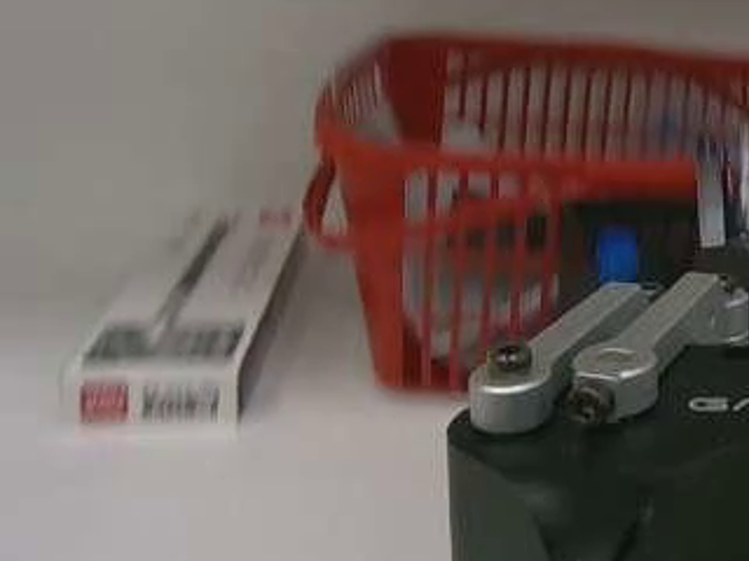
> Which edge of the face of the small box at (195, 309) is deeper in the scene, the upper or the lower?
The upper edge.
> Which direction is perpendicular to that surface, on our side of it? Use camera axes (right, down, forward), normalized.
(0.01, -0.87, -0.48)
